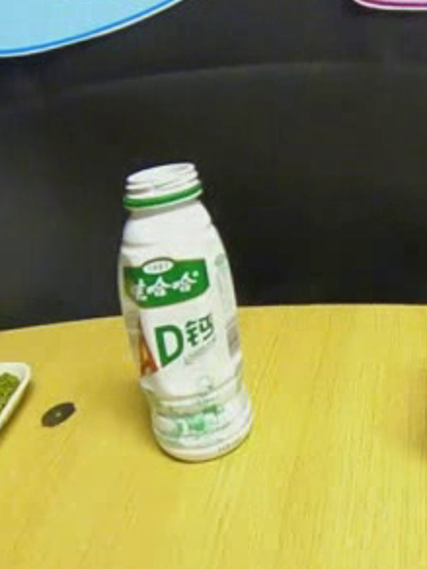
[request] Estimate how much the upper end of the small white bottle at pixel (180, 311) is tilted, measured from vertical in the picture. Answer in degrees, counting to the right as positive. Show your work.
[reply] Ends: upper (162, 165); lower (212, 457)
Result: -10
